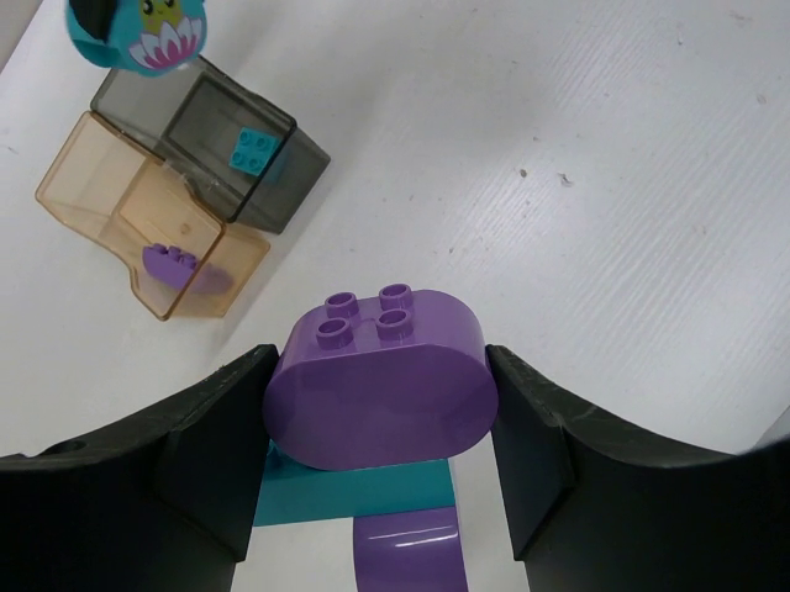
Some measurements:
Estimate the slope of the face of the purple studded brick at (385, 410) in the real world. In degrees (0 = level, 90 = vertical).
32°.
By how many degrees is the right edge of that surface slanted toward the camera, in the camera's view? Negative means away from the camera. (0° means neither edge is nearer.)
4
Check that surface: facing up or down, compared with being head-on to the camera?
Down.
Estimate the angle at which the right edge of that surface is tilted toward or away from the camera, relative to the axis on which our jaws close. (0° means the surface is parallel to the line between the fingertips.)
Toward the camera by 2°.
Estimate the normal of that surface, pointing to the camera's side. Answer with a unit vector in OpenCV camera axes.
(-0.04, 0.40, -0.91)
